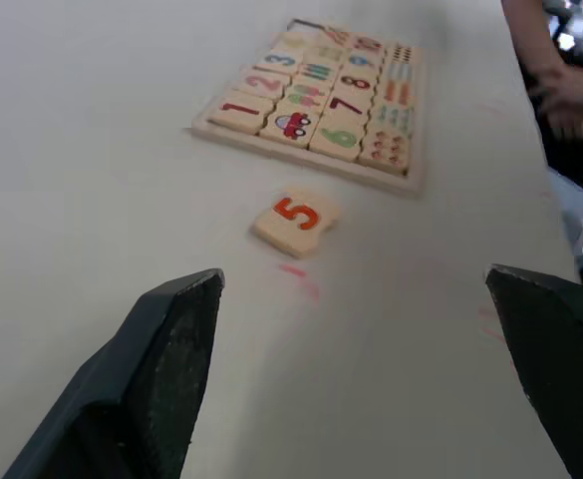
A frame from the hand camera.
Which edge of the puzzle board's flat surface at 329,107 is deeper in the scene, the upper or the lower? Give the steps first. Normal (right, down, forward): (0.15, -0.64, -0.75)
Result: The upper edge
